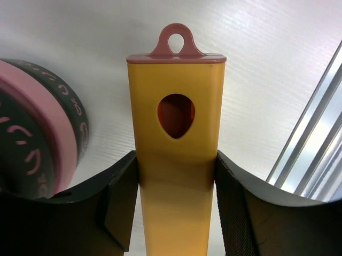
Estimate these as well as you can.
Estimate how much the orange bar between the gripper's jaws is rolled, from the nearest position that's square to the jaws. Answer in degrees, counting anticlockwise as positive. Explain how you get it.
Ends: upper (174, 24); lower (175, 255)
Axis, lower to upper (right, down, forward): (-0.01, -0.94, -0.34)
Fingers: (0.02, -0.76, 0.65)
Result: 0
